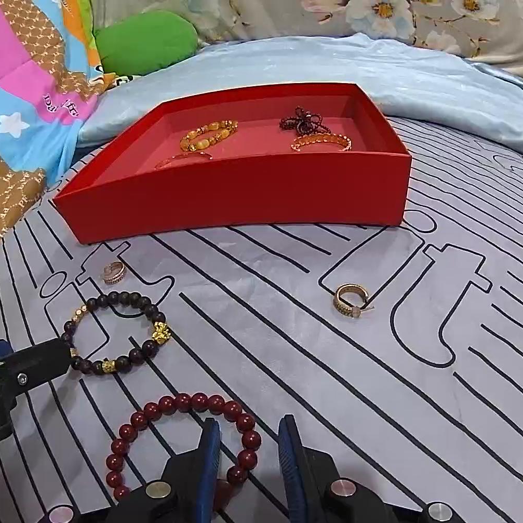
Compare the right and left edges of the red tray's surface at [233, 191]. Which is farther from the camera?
left
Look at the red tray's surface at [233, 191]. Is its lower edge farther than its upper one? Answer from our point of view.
yep
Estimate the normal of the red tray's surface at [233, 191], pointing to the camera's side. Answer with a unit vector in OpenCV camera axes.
(-0.10, 0.71, -0.70)
